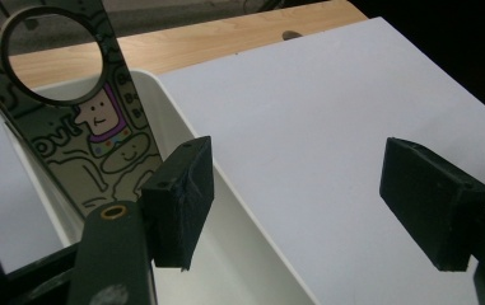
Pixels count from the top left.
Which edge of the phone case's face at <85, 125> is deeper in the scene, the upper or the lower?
the lower edge

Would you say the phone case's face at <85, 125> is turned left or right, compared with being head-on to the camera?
right

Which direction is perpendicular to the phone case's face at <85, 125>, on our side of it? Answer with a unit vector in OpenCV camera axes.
[0.82, 0.27, -0.50]

